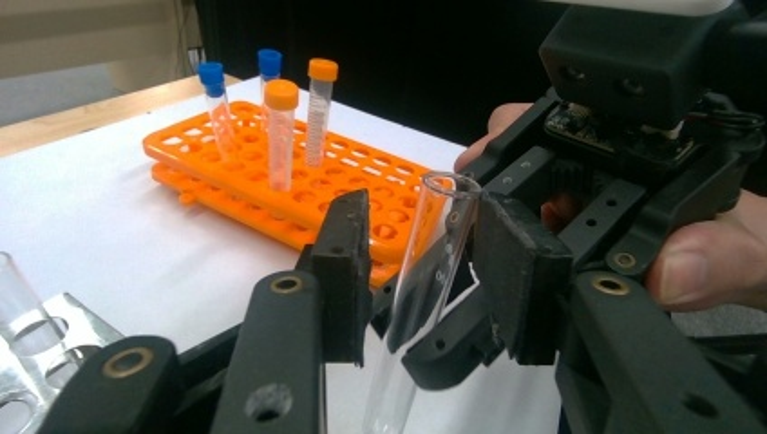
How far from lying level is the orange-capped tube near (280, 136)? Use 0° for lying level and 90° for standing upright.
80 degrees

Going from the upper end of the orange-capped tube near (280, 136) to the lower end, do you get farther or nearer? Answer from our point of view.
Farther

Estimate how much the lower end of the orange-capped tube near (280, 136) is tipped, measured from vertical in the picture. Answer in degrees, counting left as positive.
2

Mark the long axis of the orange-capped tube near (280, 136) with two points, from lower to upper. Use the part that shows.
(278, 190) and (281, 79)

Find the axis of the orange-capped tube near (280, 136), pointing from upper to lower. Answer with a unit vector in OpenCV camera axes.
x=-0.21, y=0.67, z=0.72

